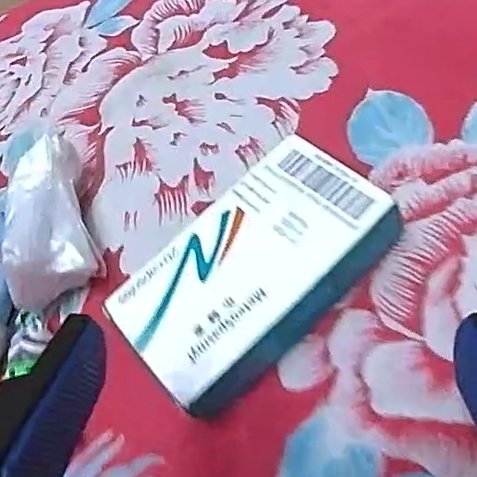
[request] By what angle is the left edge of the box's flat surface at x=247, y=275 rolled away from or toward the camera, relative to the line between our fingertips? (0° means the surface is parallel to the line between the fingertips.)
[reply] 16 deg away
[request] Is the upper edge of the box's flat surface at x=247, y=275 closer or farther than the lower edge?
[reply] farther
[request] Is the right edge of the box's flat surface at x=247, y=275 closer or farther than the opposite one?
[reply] closer
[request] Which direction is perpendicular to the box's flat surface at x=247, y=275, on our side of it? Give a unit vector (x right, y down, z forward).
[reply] x=-0.33, y=-0.51, z=-0.80
